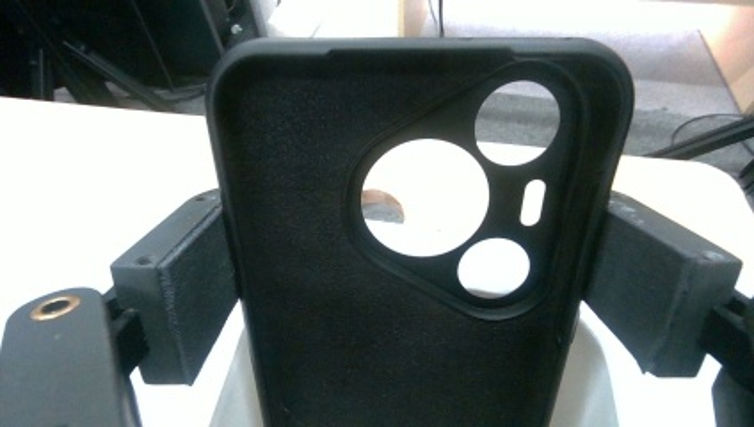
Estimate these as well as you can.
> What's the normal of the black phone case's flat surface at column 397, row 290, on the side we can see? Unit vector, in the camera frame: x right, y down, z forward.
x=-0.02, y=0.33, z=-0.94
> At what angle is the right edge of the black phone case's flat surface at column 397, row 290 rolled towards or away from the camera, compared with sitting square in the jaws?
1 degree towards
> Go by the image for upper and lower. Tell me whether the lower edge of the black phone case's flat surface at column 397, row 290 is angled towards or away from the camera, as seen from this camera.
Away
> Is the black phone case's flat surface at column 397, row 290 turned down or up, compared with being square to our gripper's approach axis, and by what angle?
1 degree down
